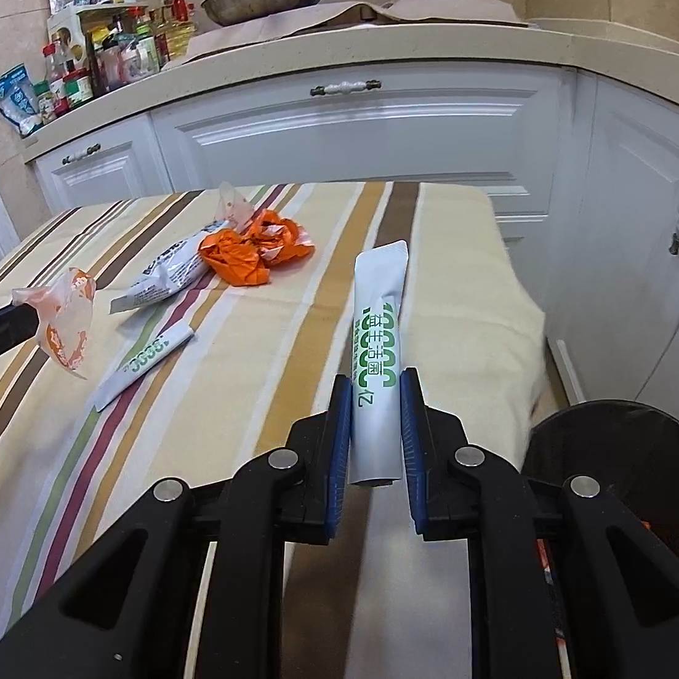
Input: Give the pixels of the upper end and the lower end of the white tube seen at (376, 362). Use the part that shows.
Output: (379, 239) and (373, 484)
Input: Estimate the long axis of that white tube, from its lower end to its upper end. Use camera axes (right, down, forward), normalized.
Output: (0.08, -0.79, 0.61)
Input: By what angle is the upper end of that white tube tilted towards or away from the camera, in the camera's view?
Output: 39 degrees away
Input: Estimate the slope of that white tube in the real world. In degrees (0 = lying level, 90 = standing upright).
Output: 6 degrees
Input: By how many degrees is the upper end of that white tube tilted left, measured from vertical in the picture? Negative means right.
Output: -1
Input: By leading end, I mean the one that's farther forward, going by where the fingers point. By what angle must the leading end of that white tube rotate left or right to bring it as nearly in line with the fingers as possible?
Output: Turn it 2 degrees left
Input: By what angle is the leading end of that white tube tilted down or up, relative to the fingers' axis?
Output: 30 degrees up
